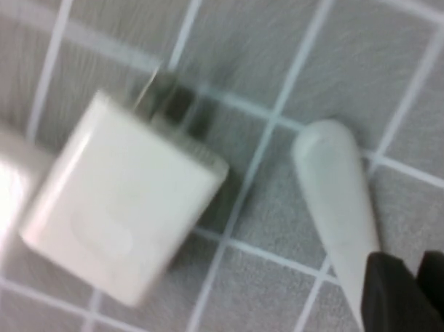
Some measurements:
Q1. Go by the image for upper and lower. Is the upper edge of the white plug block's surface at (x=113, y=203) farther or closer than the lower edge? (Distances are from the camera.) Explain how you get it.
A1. Normal (right, down, forward): [-0.07, 0.24, -0.97]
Result: closer

